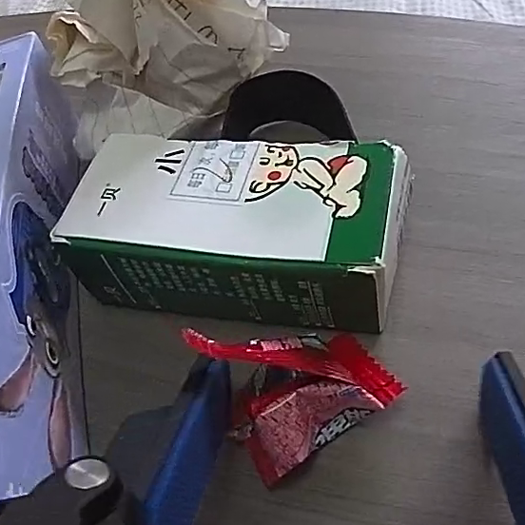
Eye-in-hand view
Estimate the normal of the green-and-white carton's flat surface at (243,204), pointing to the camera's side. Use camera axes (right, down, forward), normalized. x=-0.20, y=-0.56, z=-0.80
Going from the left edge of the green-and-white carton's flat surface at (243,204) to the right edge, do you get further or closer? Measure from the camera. closer
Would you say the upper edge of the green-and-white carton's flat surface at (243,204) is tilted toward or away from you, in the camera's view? away from me
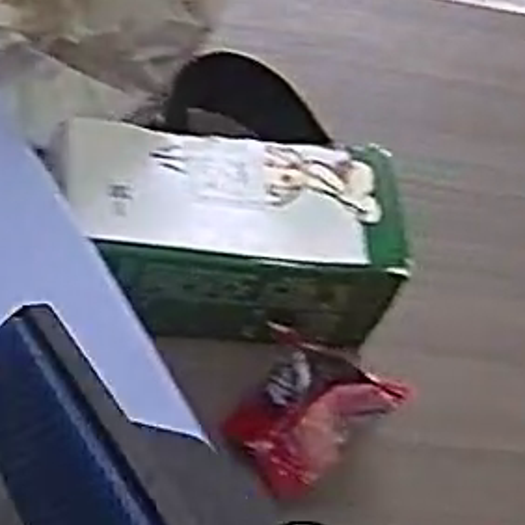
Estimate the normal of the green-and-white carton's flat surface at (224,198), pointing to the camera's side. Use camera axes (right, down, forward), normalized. x=0.28, y=-0.61, z=-0.74
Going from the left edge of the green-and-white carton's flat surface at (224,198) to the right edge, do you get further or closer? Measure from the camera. further
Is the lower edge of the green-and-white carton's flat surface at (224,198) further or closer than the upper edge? closer
